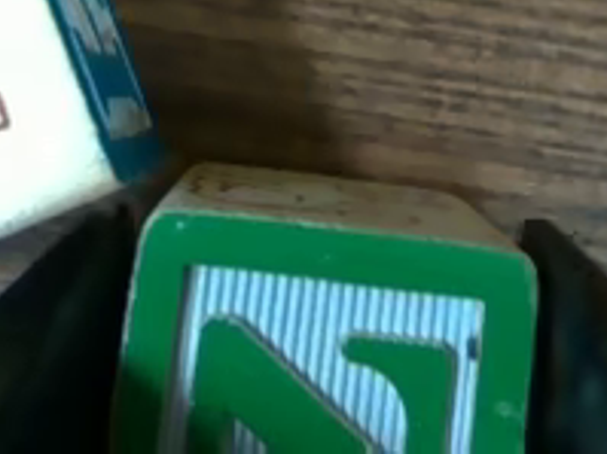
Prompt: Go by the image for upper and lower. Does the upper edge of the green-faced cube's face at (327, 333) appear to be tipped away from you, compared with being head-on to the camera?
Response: No

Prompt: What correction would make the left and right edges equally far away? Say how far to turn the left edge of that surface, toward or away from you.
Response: Turn it away from me by 2°

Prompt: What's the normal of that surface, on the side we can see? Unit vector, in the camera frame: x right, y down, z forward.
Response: [0.01, 0.18, -0.98]

